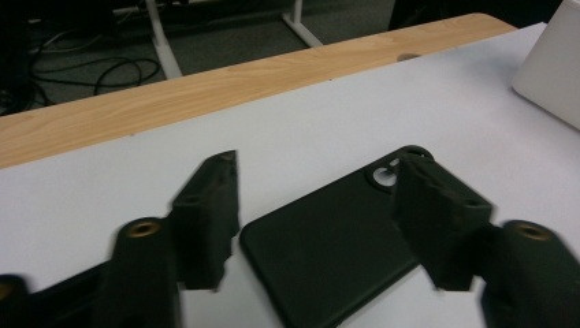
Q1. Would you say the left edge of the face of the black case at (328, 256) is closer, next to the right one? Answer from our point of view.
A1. yes

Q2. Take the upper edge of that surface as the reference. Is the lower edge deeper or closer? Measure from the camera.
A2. closer

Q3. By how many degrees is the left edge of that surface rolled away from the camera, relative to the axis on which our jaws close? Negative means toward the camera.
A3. -4

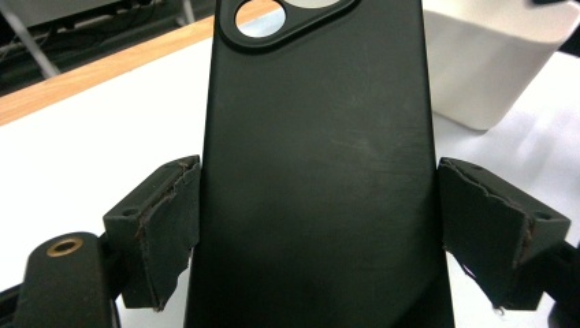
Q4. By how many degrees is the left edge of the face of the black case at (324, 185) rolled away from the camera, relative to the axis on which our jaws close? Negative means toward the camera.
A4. 3

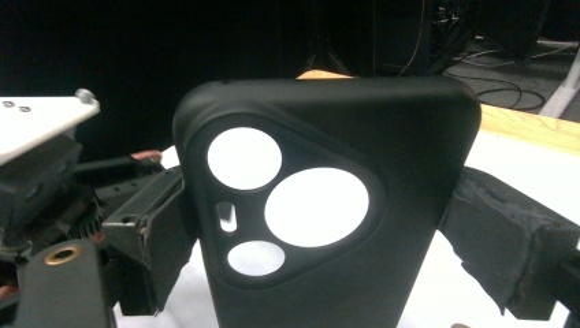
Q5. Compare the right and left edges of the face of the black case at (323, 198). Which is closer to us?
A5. left

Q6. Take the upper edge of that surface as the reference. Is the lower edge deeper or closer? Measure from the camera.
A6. deeper

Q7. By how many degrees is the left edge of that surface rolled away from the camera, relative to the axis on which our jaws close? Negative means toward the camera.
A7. -4

